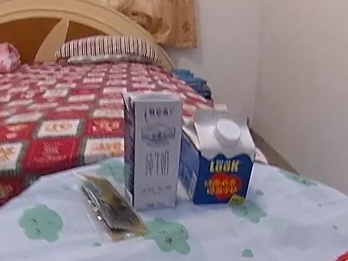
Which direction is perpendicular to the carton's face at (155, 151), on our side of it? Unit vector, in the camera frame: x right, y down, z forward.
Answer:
[0.39, 0.25, -0.88]
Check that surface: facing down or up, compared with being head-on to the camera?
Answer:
down
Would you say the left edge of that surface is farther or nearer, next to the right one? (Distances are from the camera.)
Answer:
nearer
